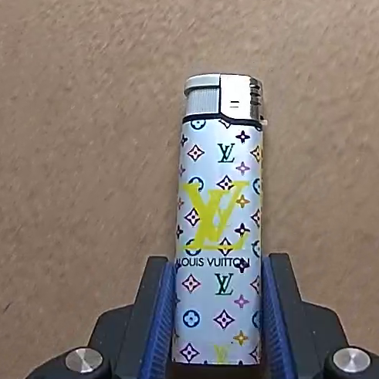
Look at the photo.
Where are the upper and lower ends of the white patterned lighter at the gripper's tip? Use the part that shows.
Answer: [223, 74] and [217, 366]
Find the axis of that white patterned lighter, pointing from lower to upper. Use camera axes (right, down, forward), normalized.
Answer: (0.04, -0.96, 0.27)
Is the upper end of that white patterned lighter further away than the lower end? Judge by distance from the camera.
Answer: Yes.
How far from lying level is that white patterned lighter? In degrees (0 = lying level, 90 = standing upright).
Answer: 2 degrees.
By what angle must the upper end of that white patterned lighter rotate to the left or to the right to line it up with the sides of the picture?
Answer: Turn it 1 degree left.
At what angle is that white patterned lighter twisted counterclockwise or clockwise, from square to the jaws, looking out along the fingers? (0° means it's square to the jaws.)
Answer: 2 degrees CW.
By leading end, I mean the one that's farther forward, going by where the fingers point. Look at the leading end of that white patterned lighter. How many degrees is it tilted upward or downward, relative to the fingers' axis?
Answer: 54 degrees up.
